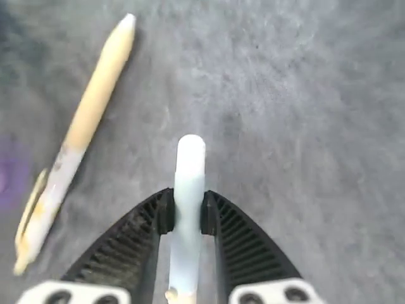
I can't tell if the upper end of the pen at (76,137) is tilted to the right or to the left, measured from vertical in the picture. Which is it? right
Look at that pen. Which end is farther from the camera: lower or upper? lower
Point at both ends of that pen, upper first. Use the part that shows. (133,15) and (15,274)
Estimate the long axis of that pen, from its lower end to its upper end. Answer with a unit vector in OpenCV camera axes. x=0.45, y=-0.88, z=-0.11
